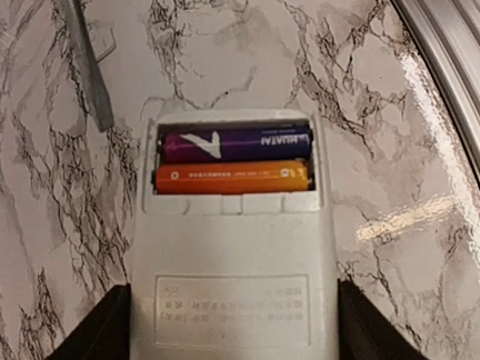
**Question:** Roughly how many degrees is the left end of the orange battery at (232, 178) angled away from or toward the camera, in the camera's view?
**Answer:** away by 6°

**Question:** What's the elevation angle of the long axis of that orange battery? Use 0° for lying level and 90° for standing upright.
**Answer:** 14°

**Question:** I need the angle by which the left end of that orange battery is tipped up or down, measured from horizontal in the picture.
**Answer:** down by 2°

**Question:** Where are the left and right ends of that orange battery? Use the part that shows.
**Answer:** (155, 180) and (309, 175)

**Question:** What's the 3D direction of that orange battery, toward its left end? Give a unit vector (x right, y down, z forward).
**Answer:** [-1.00, 0.04, 0.08]

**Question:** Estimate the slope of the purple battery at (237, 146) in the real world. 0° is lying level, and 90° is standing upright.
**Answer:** 15°

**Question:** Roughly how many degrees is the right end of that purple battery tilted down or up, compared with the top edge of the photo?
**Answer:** up by 2°

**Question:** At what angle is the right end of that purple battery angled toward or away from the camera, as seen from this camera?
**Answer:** toward by 4°

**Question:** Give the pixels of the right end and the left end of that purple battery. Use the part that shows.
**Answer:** (311, 142) and (163, 148)

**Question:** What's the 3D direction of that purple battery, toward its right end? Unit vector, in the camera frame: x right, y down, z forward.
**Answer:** [1.00, -0.03, -0.07]

